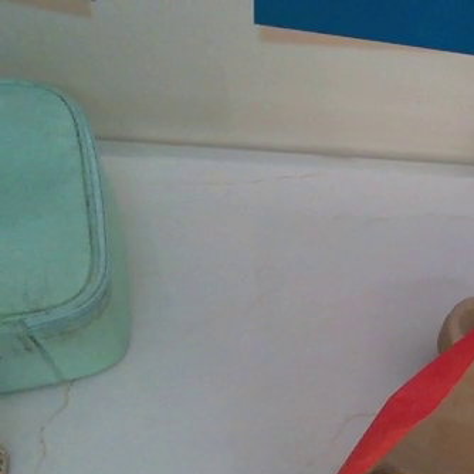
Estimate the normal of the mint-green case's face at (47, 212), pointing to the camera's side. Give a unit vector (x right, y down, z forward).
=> [0.01, -0.63, -0.78]
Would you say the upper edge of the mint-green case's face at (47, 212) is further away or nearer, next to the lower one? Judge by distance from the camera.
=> Further away
